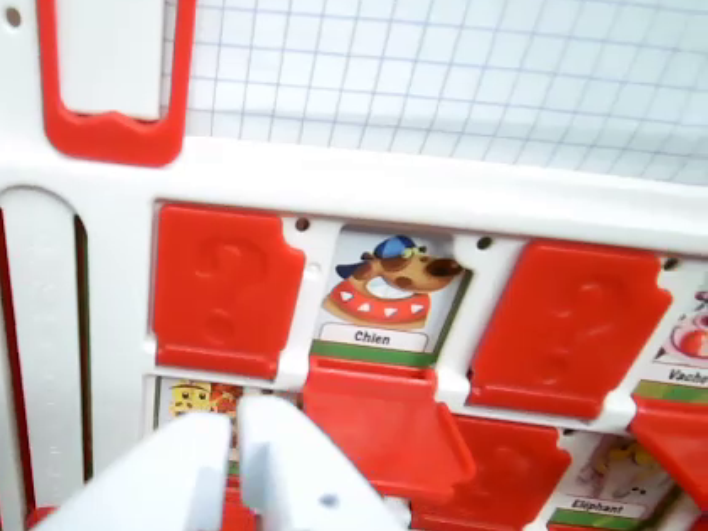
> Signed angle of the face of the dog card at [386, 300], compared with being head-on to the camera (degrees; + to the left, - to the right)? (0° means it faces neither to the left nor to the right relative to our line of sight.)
-9
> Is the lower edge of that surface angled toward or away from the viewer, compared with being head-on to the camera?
Away from the viewer.
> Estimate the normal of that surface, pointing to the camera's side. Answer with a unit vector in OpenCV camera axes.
[0.10, 0.45, -0.89]
